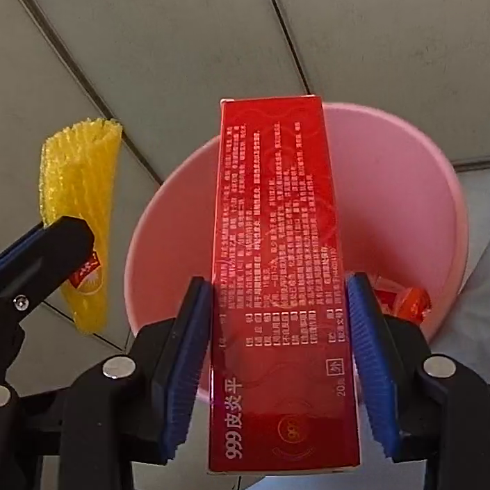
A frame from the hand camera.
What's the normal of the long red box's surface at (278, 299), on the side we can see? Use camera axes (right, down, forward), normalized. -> [-0.12, -0.45, -0.89]
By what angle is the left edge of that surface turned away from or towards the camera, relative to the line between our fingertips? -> 3° away from the camera
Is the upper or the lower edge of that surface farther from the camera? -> the upper edge
